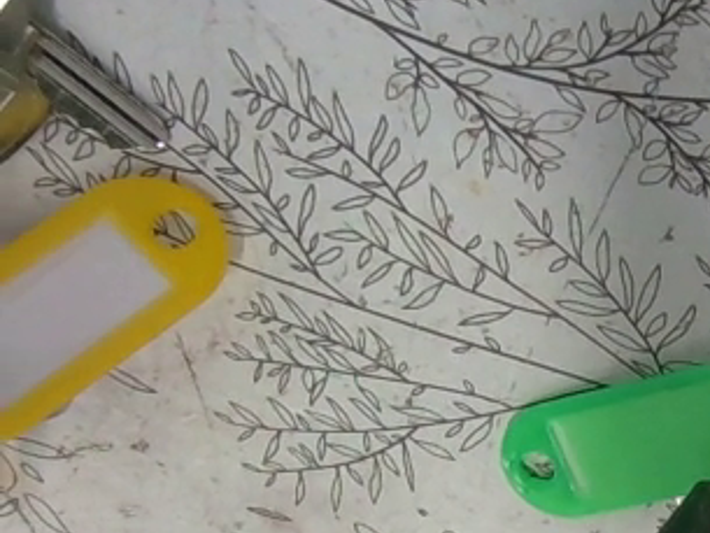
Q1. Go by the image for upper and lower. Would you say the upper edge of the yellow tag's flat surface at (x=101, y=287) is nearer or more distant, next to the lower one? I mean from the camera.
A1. more distant

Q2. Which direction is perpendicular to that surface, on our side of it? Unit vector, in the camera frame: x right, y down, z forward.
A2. x=0.02, y=-0.20, z=-0.98

